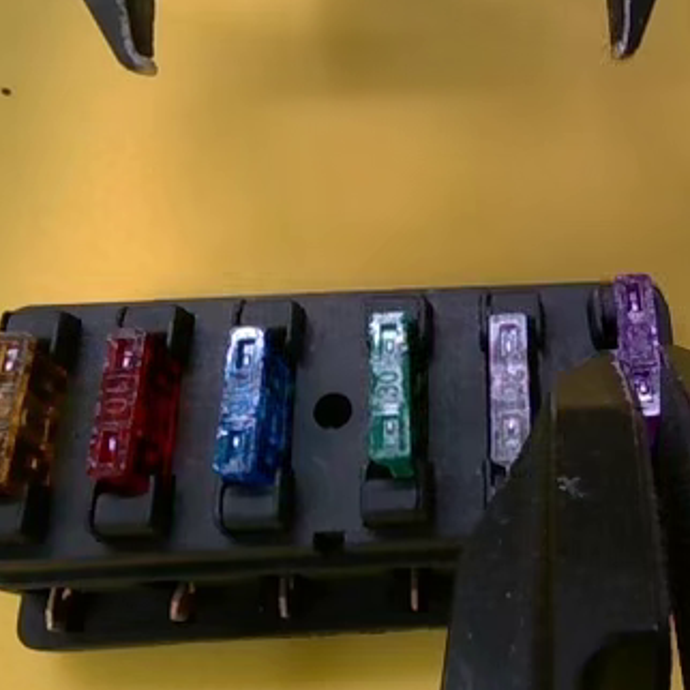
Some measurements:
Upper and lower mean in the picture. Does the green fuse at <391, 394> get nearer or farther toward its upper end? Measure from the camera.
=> farther
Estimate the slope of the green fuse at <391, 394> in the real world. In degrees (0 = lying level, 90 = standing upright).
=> 8 degrees
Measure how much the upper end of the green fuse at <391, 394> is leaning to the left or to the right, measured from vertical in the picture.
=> 0 degrees
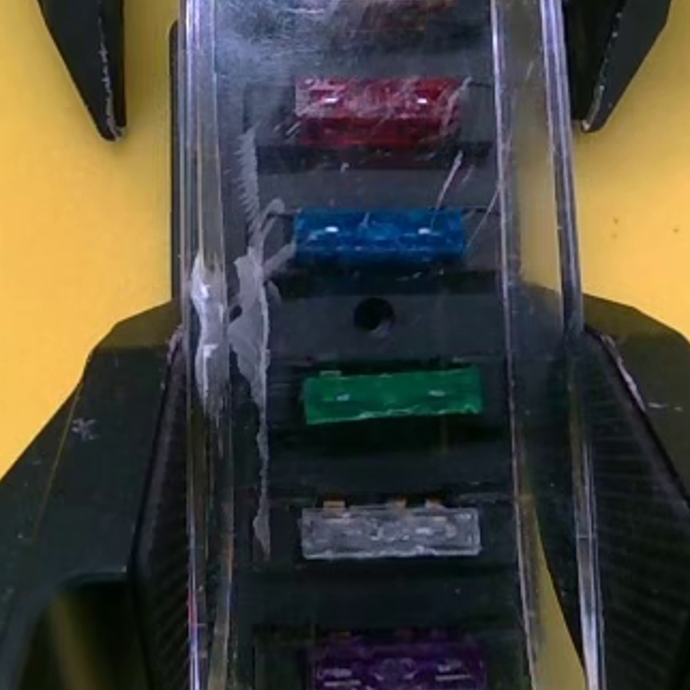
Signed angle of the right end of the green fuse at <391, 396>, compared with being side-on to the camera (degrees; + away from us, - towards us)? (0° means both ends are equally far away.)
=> 6
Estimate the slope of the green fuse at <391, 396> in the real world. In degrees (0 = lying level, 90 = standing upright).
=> 3 degrees
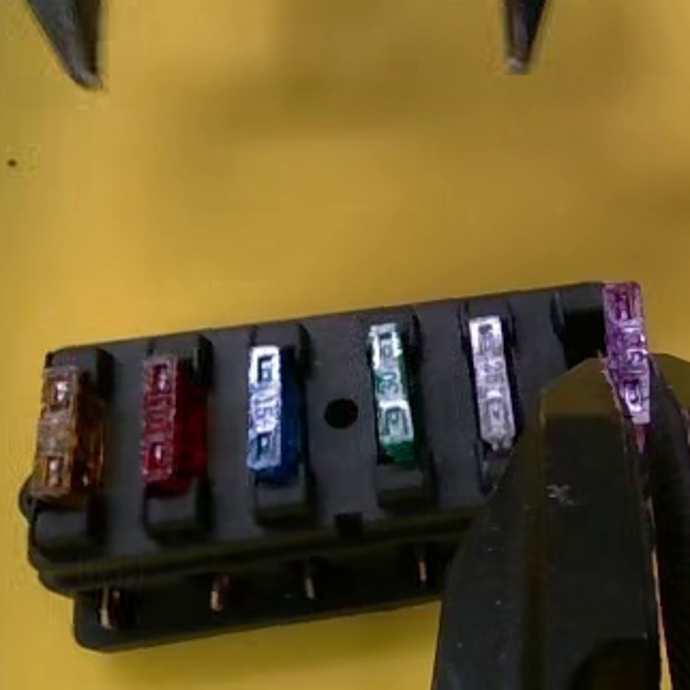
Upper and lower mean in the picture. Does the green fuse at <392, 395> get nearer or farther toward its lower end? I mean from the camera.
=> nearer
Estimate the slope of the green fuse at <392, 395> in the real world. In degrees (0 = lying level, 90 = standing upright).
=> 6 degrees
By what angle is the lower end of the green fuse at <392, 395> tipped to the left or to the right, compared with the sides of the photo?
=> right by 7 degrees
